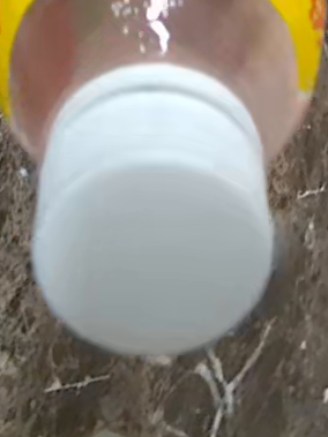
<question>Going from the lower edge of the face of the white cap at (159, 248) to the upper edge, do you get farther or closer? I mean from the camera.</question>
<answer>closer</answer>
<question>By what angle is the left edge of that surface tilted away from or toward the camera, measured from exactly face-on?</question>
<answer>2° toward the camera</answer>
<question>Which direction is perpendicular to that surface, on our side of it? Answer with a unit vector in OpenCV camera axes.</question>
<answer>[0.03, 0.56, -0.83]</answer>
